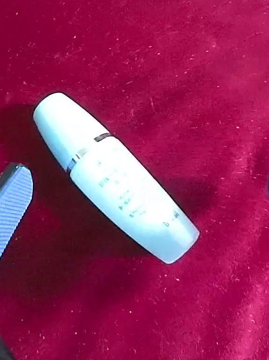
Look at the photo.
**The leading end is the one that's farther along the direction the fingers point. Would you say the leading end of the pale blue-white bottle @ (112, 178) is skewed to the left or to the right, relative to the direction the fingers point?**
left

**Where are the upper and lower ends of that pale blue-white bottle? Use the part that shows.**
(45, 97) and (185, 253)

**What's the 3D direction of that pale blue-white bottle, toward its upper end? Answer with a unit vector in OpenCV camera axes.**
[-0.67, -0.74, 0.06]

